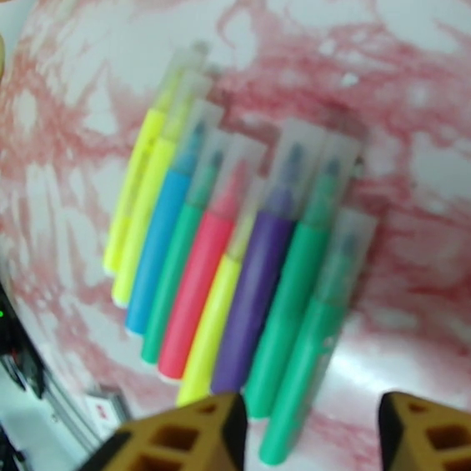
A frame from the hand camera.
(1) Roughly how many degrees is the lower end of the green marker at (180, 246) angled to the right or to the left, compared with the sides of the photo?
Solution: To the left by 18 degrees.
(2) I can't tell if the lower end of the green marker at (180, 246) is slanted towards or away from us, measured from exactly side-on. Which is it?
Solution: Away from us.
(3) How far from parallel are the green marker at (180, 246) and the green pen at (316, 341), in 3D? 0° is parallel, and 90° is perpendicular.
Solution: 8 degrees.
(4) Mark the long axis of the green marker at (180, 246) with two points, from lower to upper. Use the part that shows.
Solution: (148, 363) and (223, 131)
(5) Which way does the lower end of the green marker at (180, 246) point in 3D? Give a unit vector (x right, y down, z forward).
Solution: [-0.36, 0.89, 0.28]
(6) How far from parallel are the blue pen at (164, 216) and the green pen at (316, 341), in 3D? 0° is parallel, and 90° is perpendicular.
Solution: 6 degrees.
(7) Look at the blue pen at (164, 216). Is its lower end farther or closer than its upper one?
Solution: Farther.
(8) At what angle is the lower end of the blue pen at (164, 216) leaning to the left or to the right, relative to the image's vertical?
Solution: To the left by 17 degrees.
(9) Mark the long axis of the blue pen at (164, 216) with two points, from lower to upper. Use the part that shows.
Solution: (135, 334) and (207, 102)
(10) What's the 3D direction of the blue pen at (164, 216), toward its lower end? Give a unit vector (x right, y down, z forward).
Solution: [-0.35, 0.90, 0.26]
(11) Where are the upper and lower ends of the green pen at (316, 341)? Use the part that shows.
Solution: (360, 211) and (269, 465)
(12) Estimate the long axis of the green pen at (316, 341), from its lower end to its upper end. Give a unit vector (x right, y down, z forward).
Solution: [0.26, -0.94, -0.21]
